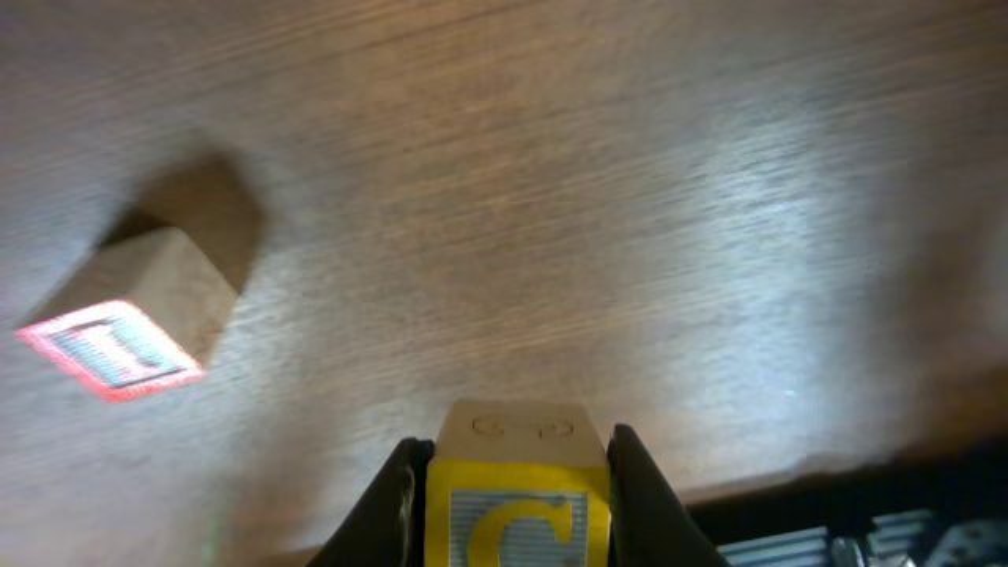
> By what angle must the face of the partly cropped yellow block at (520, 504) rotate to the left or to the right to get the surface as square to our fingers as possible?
Turn it 1 degree to the left
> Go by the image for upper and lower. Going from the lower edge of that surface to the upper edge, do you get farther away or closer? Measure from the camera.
Closer
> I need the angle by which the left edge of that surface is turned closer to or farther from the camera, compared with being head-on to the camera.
3 degrees closer to the camera
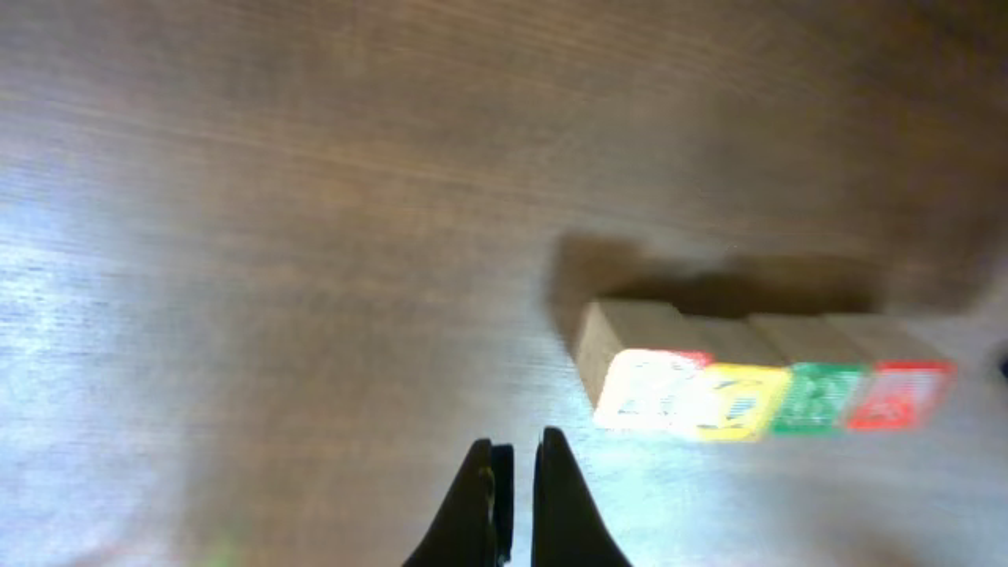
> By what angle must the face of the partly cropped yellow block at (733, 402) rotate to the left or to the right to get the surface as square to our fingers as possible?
Turn it 8 degrees to the left
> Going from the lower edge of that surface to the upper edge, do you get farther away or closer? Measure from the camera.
Closer
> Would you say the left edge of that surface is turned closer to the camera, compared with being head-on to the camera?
Yes
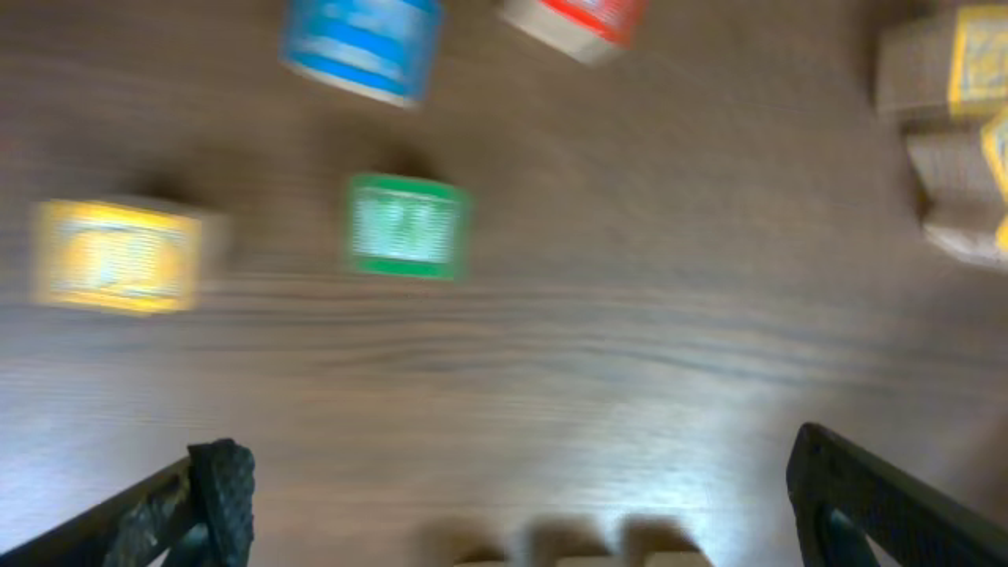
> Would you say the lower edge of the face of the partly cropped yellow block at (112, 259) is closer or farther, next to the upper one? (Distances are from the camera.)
Farther
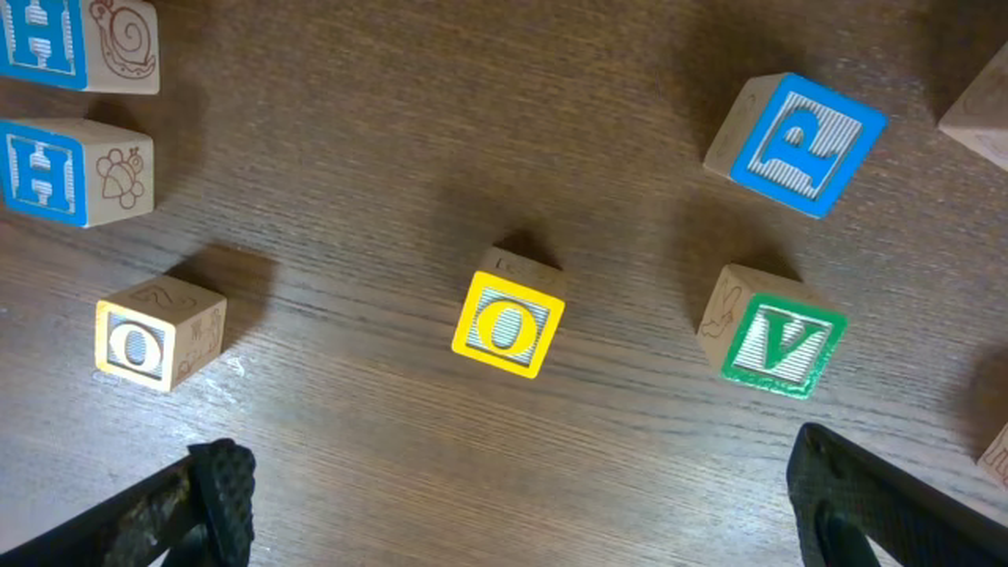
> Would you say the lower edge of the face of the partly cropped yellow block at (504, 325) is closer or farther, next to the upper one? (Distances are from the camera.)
Farther
